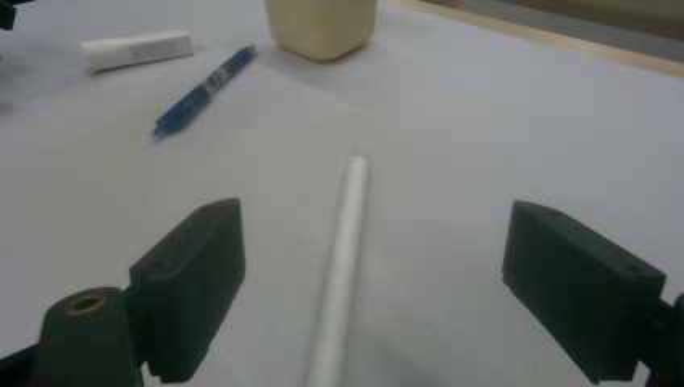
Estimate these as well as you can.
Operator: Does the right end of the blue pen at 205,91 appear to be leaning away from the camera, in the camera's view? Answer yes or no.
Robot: Yes.
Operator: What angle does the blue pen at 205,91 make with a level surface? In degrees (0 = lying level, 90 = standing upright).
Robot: 0 deg.
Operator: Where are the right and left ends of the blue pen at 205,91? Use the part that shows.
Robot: 254,46 and 155,137
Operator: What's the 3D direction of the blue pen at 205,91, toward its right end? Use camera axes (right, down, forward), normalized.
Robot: [0.27, -0.69, 0.67]
